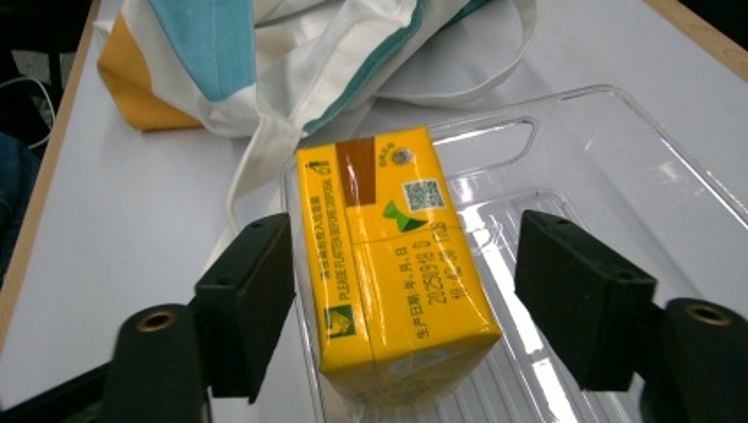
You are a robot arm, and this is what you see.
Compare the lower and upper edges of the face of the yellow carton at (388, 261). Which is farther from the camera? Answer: upper
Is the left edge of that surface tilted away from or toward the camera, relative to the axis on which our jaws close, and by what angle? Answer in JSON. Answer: {"direction": "away", "degrees": 3}
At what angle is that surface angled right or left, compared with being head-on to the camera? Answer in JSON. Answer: {"direction": "left", "degrees": 1}
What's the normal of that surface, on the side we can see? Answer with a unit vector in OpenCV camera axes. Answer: x=-0.05, y=-0.53, z=-0.84
